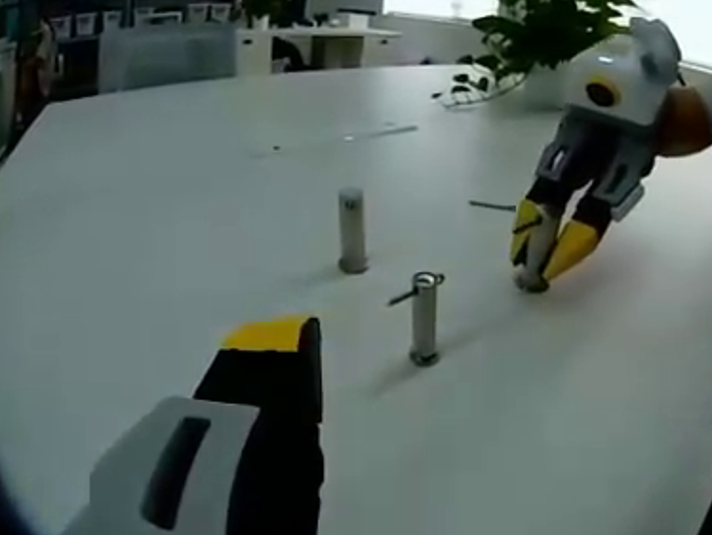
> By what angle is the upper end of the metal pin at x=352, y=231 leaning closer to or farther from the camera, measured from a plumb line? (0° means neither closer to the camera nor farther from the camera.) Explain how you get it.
Ends: upper x=351, y=189; lower x=354, y=273
Axis, lower to upper (right, down, forward): x=-0.03, y=-0.81, z=-0.58
Up: x=-0.03, y=-0.81, z=-0.59
Result: 0°
